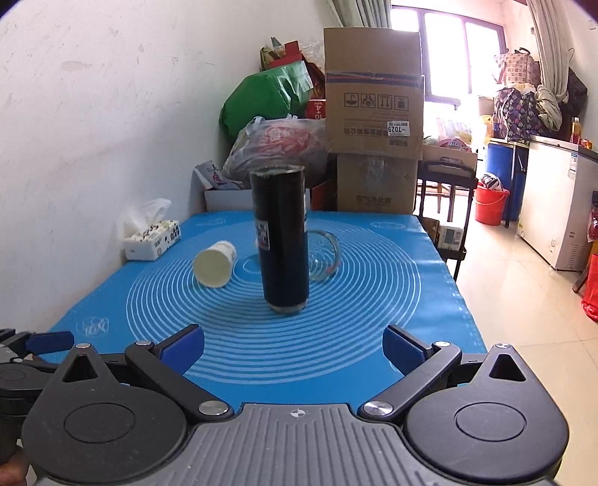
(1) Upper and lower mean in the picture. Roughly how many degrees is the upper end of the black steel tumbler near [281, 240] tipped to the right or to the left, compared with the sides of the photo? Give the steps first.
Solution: Ends: upper [275, 166]; lower [288, 314]
Result: To the left by 5°.
